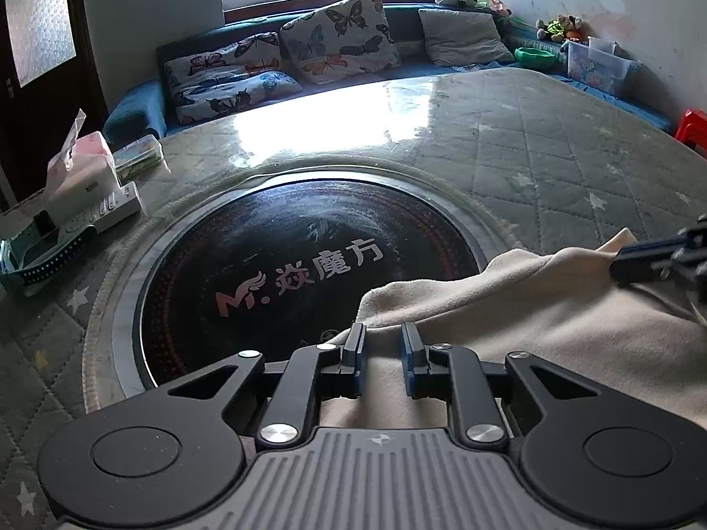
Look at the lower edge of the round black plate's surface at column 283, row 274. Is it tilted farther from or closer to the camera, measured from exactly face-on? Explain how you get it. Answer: Normal (right, down, forward): [-0.07, -0.70, -0.71]
Result: closer
